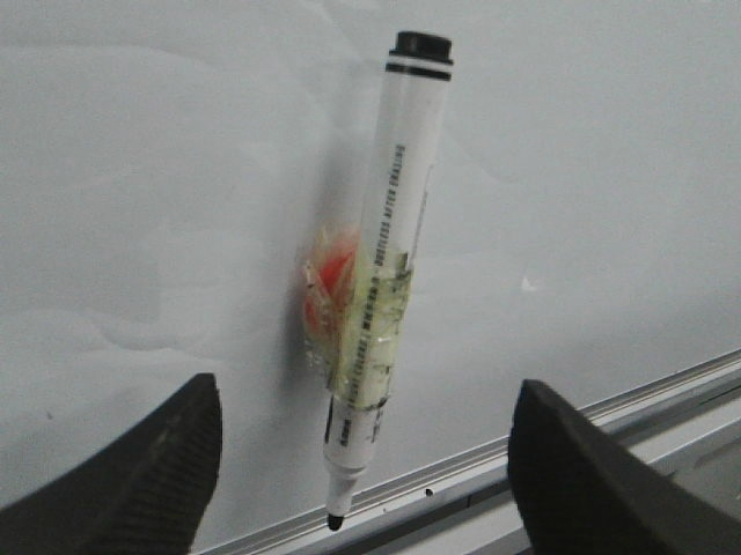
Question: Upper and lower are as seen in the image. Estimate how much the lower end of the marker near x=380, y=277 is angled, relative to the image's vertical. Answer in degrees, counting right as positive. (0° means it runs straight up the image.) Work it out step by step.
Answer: Ends: lower x=333, y=530; upper x=426, y=34
Result: -11

